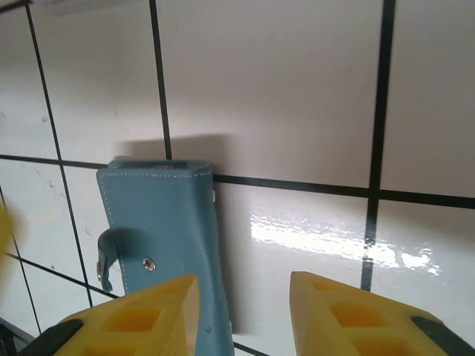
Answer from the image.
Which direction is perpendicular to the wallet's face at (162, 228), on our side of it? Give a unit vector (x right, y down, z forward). (-0.48, 0.24, -0.84)
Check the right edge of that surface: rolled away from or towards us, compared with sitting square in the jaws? Towards us
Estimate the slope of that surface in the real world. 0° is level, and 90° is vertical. 1°
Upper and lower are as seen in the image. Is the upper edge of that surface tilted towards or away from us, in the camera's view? Towards us
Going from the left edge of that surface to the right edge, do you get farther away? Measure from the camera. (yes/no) No
